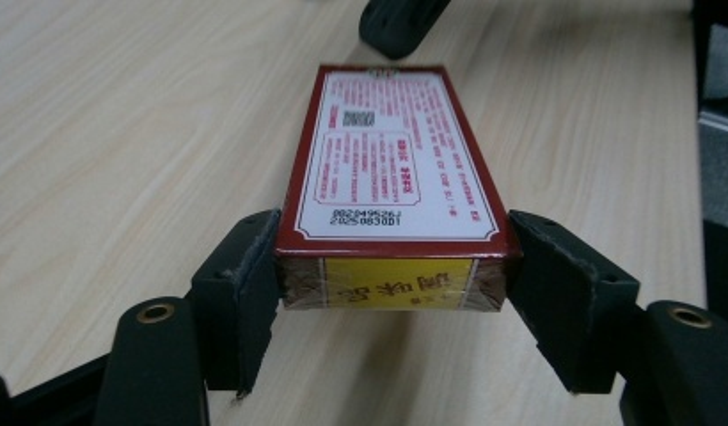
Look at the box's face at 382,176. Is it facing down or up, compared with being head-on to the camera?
up

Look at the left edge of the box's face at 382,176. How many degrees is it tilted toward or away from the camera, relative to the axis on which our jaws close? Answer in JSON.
{"direction": "none", "degrees": 0}

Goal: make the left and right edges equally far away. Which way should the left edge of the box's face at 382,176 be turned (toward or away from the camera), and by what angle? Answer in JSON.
{"turn": "away", "degrees": 3}

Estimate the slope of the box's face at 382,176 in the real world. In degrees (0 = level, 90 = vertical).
20 degrees

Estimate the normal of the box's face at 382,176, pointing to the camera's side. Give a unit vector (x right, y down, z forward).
(0.00, -0.77, -0.64)

